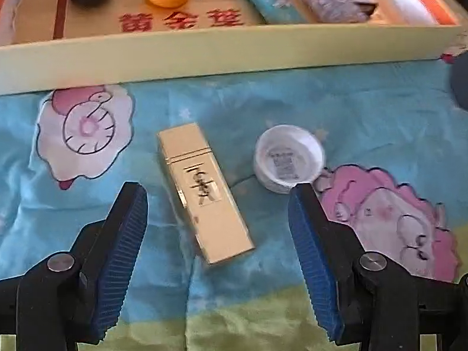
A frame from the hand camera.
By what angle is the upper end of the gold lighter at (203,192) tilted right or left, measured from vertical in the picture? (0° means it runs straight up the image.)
23° left.
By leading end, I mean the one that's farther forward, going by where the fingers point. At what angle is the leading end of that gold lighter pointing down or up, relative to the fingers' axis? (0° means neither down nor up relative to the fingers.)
39° up.
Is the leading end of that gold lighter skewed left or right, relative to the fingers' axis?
Left.
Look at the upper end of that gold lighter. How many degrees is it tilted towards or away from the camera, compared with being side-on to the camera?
21° away.
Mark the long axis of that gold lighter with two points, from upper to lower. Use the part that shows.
(175,125) and (232,259)
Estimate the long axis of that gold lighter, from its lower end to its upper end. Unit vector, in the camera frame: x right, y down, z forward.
[-0.40, -0.85, 0.35]
